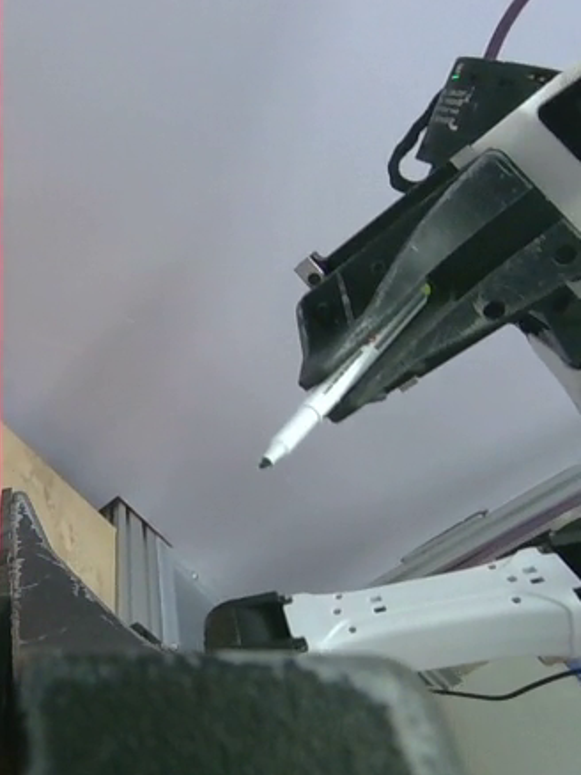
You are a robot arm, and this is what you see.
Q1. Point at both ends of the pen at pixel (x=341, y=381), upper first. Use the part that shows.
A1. (x=432, y=288) and (x=259, y=467)

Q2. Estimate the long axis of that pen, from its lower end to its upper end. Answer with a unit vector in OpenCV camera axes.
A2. (0.53, -0.55, 0.65)

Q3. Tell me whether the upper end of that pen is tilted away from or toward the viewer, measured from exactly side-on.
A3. Away from the viewer.

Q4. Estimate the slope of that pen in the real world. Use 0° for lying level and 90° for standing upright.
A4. 43°.

